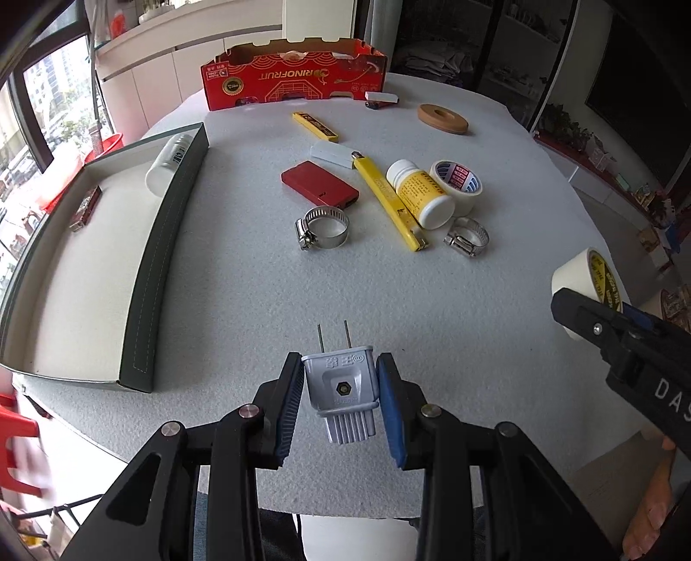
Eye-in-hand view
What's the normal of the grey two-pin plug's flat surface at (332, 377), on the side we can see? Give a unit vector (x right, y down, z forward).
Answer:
x=-0.02, y=-0.31, z=-0.95
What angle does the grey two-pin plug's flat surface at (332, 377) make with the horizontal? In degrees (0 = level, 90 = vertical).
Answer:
15 degrees
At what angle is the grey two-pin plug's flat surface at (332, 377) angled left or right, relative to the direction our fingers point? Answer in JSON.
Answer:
{"direction": "left", "degrees": 4}
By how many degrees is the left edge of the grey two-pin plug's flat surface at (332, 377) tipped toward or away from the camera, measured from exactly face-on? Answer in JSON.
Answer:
{"direction": "away", "degrees": 4}
